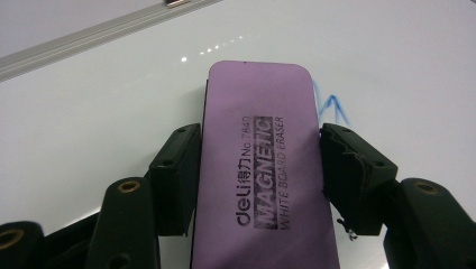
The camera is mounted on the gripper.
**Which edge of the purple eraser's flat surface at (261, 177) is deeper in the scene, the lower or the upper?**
upper

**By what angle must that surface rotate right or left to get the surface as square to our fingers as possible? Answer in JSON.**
{"turn": "left", "degrees": 4}

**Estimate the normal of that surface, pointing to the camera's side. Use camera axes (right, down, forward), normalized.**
(0.05, -0.44, -0.89)

